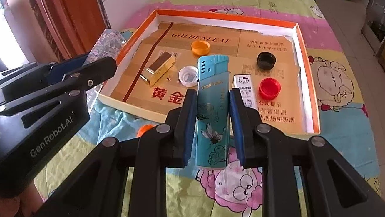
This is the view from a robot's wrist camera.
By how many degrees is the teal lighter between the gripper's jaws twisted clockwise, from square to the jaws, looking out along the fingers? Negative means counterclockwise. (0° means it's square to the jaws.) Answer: 1
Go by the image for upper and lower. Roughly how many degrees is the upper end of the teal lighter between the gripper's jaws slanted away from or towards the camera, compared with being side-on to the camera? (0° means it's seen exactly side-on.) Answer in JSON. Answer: {"direction": "away", "degrees": 6}
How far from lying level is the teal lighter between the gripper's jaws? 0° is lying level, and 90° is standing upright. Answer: 24°
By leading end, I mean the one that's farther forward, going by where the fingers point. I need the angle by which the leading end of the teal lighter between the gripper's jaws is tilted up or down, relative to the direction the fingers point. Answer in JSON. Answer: {"direction": "up", "degrees": 49}
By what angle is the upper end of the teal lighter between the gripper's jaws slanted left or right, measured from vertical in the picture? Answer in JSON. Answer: {"direction": "right", "degrees": 1}
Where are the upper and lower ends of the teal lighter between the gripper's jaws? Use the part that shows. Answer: [214, 55] and [212, 168]
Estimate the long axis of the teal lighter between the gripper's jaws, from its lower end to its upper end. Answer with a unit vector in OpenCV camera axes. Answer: (0.05, -0.99, 0.11)
